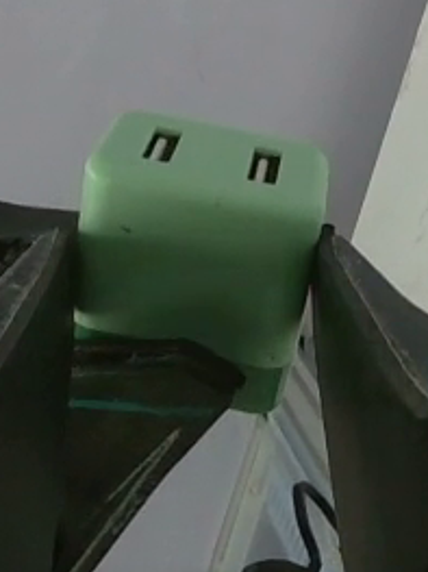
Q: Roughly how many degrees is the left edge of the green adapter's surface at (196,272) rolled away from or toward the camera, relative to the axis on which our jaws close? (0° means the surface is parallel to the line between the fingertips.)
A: 6° away
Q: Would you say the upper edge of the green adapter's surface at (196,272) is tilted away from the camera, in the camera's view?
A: no
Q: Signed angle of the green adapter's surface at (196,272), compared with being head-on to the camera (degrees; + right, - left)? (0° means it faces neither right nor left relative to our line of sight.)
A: -7
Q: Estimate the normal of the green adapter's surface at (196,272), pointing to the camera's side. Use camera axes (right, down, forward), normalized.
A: x=-0.09, y=0.54, z=-0.84
